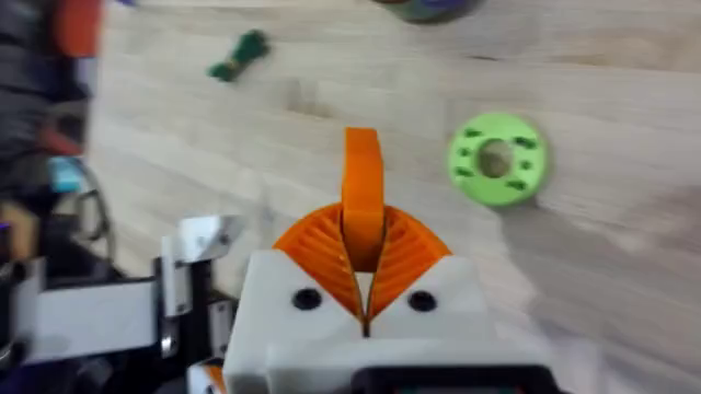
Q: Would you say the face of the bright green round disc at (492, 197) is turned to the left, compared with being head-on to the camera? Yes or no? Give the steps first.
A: Normal (right, down, forward): (-0.54, -0.04, -0.84)
Result: Yes.
